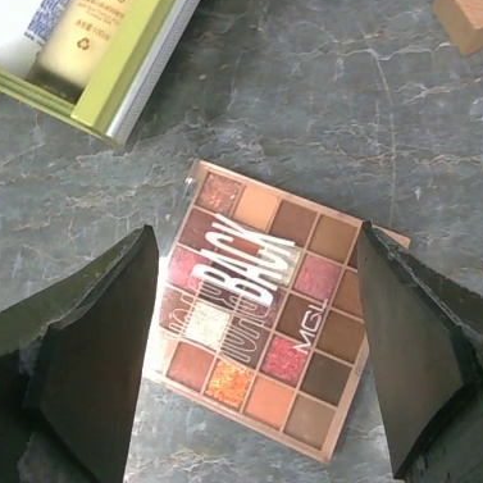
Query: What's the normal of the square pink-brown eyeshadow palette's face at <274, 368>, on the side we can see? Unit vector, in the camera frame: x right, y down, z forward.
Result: (-0.19, -0.09, -0.98)
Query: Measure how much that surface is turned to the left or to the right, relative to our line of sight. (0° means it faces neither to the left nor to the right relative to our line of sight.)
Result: 8° to the left.
